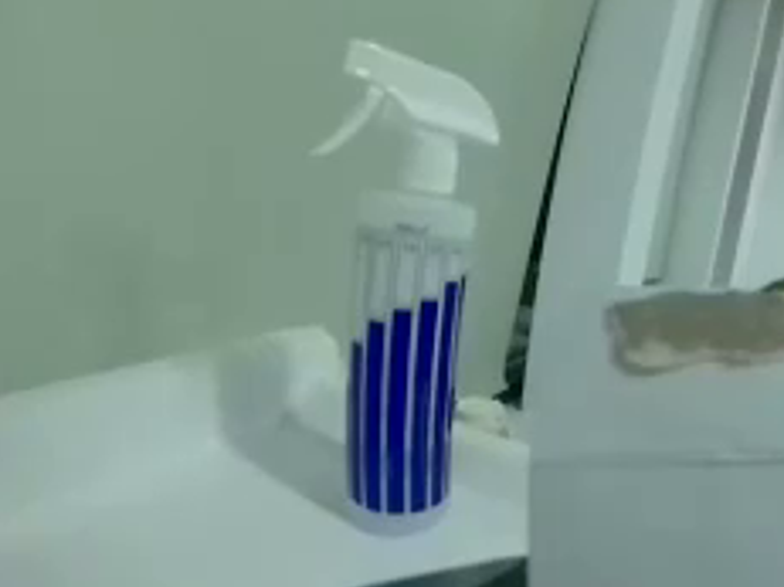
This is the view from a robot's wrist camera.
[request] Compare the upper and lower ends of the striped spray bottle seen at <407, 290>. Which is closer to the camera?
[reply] the upper end
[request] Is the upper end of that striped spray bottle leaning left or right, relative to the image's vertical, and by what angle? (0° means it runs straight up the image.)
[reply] right by 5 deg
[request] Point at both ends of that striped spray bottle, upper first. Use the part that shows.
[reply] <444, 57> and <401, 527>
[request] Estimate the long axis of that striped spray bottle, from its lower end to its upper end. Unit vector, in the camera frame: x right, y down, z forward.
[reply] [0.08, -0.99, -0.14]
